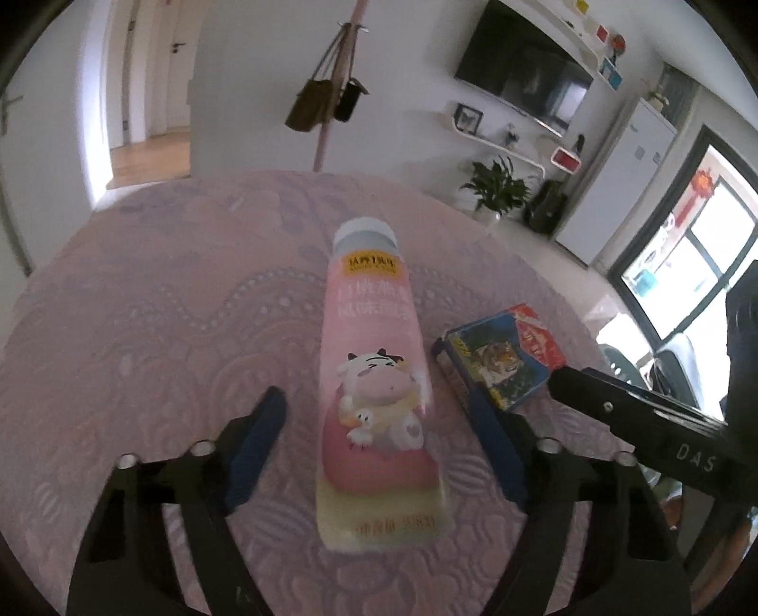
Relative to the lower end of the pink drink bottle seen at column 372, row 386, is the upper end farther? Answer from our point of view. Yes
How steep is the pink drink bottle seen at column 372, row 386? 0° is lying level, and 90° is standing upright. 2°
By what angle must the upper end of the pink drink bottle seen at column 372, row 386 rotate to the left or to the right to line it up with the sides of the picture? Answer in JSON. {"turn": "right", "degrees": 3}
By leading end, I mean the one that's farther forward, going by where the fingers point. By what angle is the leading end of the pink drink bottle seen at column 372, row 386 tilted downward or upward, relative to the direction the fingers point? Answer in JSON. {"direction": "up", "degrees": 36}
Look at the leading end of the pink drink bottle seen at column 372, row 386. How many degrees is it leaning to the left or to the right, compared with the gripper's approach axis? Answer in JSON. {"direction": "left", "degrees": 4}
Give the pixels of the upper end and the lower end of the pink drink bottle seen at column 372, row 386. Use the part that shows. column 365, row 217 and column 381, row 551
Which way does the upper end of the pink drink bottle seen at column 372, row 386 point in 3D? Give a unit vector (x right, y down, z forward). x=-0.05, y=-0.77, z=0.64
